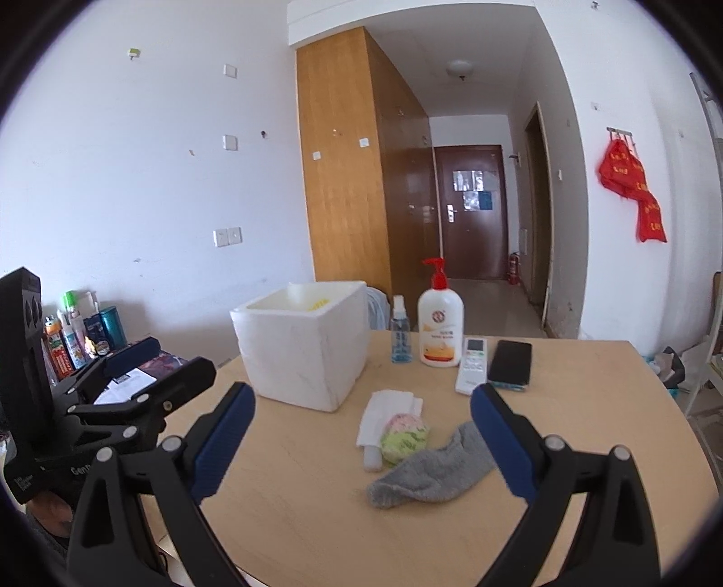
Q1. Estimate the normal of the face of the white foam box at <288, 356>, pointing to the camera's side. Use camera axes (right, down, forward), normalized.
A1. (-0.34, 0.28, -0.89)

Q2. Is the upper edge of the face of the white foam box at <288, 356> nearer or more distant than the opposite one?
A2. nearer

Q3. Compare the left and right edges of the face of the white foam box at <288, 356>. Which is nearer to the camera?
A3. the right edge

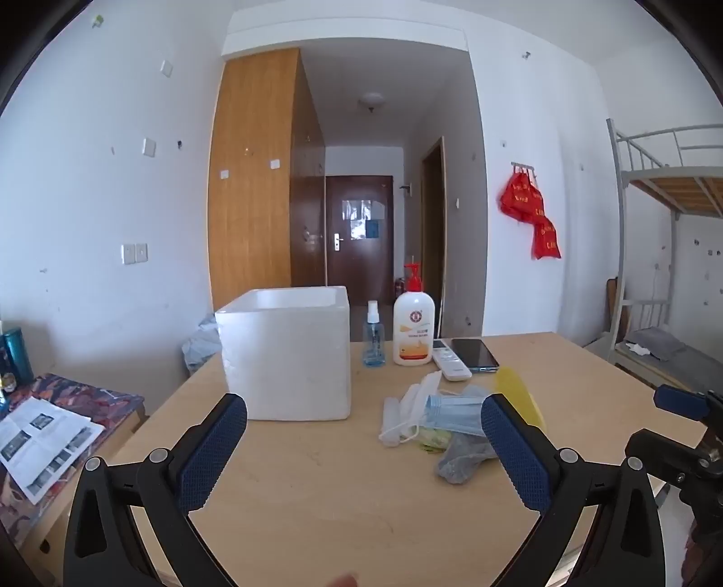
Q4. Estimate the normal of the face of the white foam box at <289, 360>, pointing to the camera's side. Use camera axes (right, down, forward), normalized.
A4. (0.09, 0.18, -0.98)

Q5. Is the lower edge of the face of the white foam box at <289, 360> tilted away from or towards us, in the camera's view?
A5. away from us

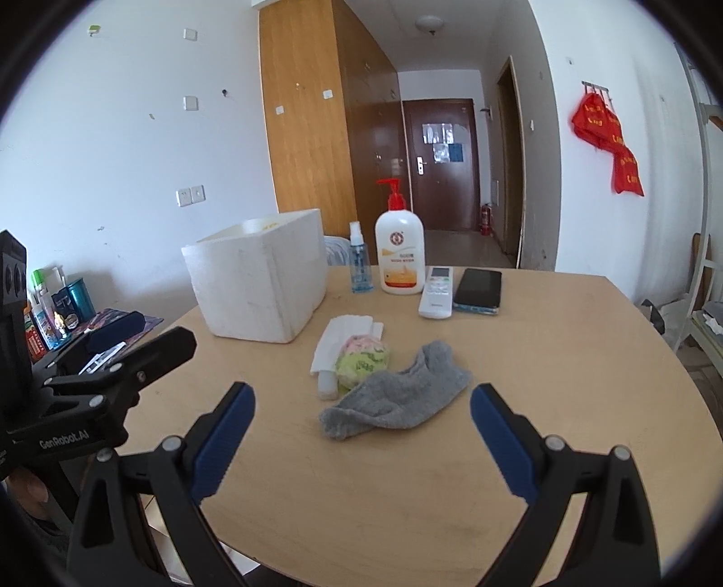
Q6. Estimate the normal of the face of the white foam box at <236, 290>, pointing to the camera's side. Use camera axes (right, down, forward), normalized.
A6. (-0.25, 0.44, -0.87)

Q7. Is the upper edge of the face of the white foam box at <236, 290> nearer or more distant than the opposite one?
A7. nearer

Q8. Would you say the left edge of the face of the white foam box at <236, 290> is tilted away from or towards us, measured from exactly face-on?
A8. away from us

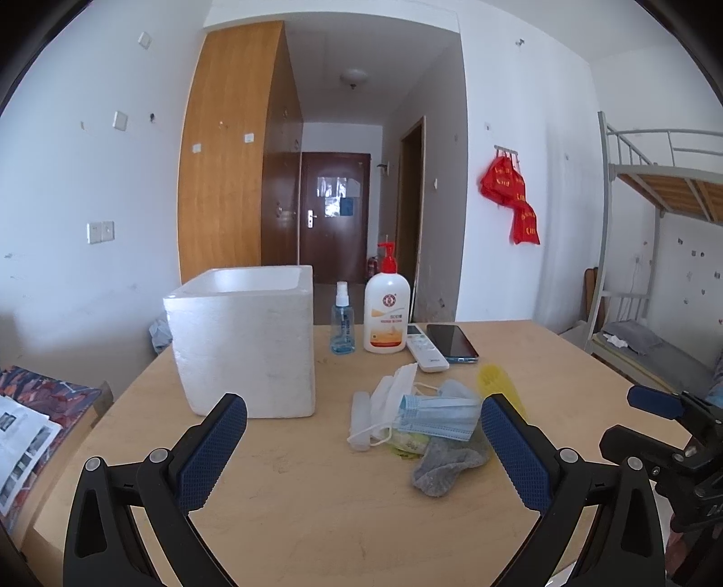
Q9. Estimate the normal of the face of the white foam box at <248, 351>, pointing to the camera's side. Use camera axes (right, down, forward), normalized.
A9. (0.17, 0.26, -0.95)

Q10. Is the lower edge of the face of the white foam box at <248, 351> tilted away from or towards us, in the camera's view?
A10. away from us

